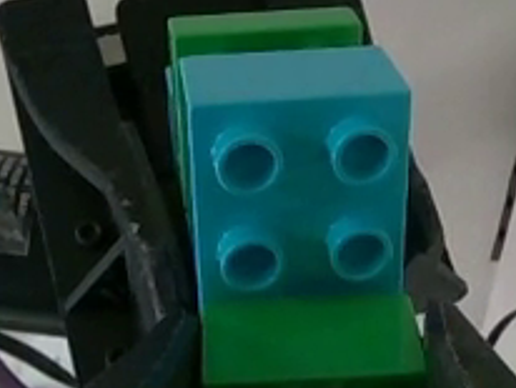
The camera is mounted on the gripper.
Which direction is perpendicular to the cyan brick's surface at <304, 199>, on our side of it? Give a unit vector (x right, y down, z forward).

x=0.00, y=0.38, z=-0.93

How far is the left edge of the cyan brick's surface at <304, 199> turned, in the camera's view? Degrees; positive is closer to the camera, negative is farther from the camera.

3

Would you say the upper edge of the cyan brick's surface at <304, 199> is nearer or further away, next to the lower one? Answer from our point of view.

nearer

